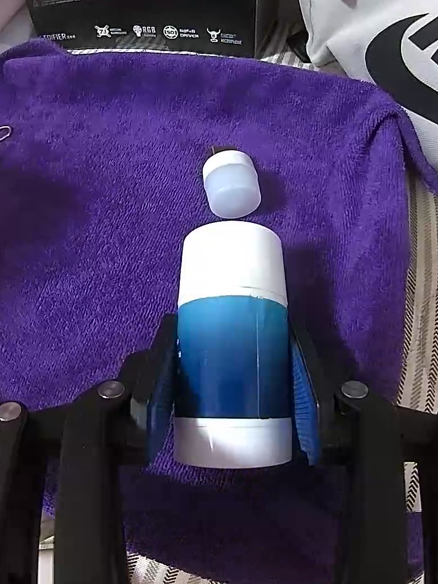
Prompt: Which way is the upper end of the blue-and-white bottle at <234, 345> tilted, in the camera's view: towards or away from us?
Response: away

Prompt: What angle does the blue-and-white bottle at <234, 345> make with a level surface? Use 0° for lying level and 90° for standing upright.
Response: 0°

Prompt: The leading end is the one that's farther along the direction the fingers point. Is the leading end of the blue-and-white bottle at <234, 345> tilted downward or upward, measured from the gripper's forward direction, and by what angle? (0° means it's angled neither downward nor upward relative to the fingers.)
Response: 45° up

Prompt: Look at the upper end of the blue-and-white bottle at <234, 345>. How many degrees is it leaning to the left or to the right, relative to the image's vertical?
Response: 2° left

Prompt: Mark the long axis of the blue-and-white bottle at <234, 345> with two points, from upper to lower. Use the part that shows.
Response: <230, 220> and <238, 469>

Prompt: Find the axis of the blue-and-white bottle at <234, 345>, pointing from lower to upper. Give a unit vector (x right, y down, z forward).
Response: x=-0.01, y=-0.93, z=0.36

